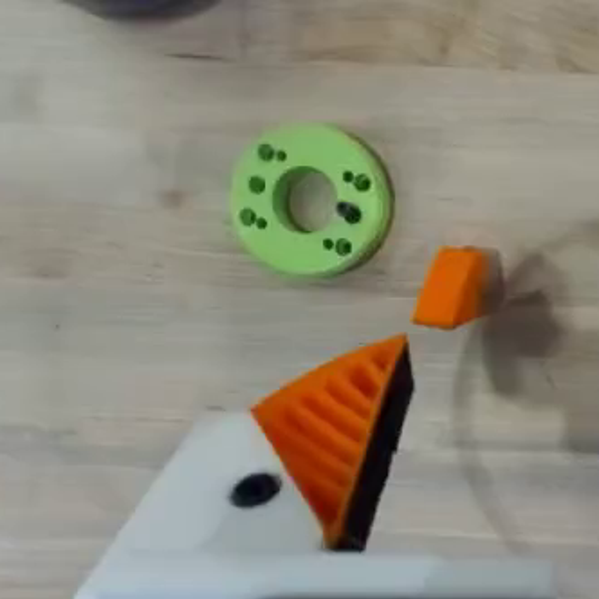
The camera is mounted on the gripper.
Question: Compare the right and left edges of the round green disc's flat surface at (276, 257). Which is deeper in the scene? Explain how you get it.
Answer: Normal (right, down, forward): x=-0.37, y=0.04, z=-0.93
Result: The left edge

